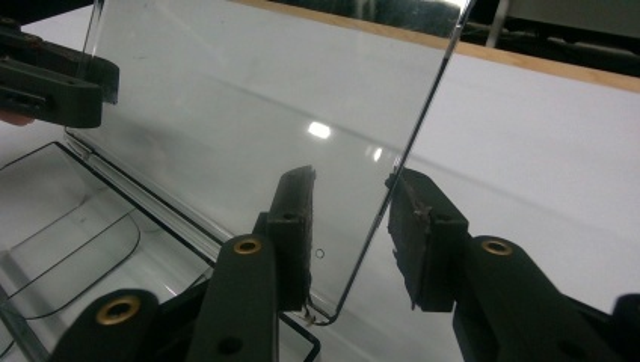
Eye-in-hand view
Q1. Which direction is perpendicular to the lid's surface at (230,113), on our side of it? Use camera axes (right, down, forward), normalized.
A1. x=-0.38, y=-0.03, z=-0.92

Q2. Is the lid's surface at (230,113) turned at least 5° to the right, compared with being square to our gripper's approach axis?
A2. No.

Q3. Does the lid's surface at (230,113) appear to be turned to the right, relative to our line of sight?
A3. No.

